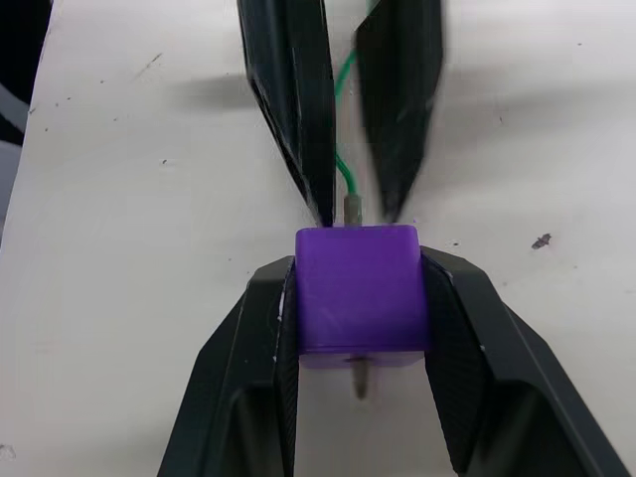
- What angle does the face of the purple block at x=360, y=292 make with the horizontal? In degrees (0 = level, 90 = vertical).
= 0°
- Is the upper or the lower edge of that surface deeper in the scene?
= the upper edge
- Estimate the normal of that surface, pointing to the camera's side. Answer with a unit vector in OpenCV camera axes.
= (-0.03, -0.42, -0.90)
